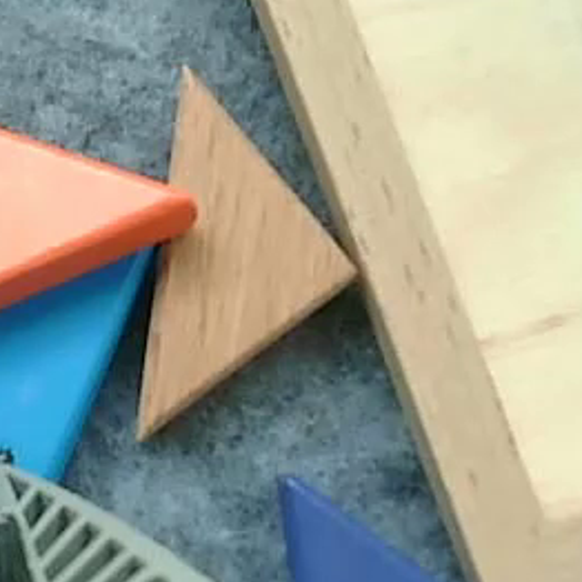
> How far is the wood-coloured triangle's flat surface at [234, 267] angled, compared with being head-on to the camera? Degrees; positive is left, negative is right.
0
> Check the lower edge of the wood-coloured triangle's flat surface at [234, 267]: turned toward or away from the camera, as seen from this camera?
toward
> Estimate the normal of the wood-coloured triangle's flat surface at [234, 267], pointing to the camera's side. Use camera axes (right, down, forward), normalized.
(0.06, -0.12, -0.99)
